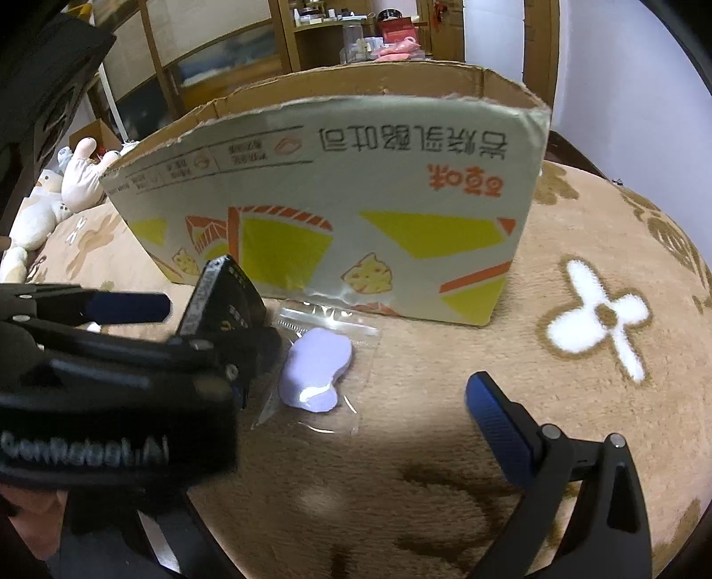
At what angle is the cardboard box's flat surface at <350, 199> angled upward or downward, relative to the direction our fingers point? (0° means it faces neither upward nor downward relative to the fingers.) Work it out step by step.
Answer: Normal (right, down, forward): (-0.24, 0.78, -0.57)
Fingers: (-0.01, -0.23, 0.97)
Result: downward by 40 degrees
